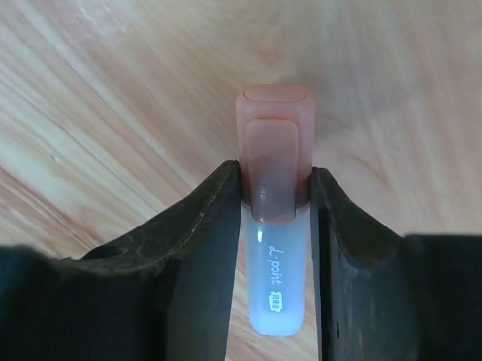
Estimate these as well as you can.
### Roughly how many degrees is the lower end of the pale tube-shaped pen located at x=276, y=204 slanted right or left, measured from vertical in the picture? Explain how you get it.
Ends: lower x=275, y=336; upper x=277, y=85
Result: 0 degrees

